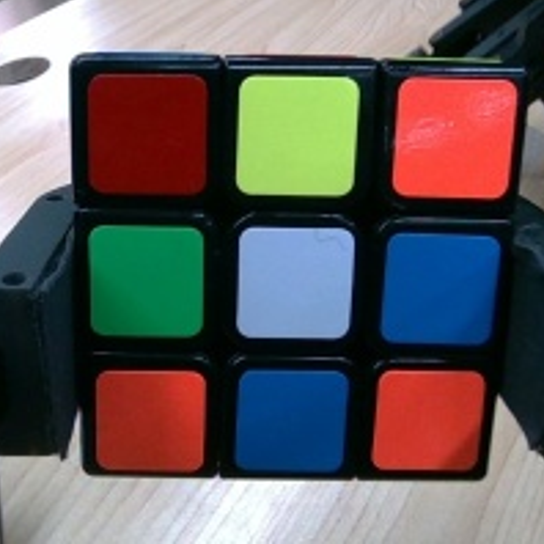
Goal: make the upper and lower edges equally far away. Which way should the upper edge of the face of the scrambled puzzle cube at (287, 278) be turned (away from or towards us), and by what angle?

Turn it 13° away from us.

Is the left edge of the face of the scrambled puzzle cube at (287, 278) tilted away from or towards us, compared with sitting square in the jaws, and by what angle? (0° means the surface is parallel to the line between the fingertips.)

1° away.

